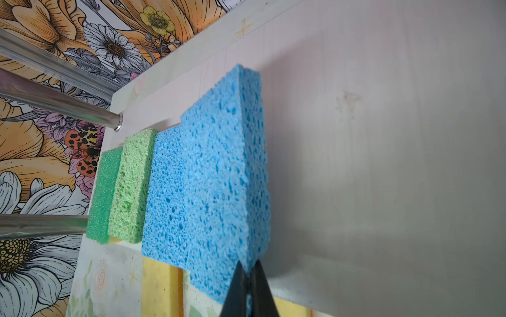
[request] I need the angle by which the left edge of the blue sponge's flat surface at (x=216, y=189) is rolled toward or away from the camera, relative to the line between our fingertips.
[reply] Away by 45 deg
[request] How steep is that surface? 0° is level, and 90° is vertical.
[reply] 14 deg
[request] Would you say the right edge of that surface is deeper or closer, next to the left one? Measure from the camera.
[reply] Closer
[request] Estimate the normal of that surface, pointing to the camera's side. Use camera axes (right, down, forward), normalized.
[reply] [-0.68, -0.04, -0.74]
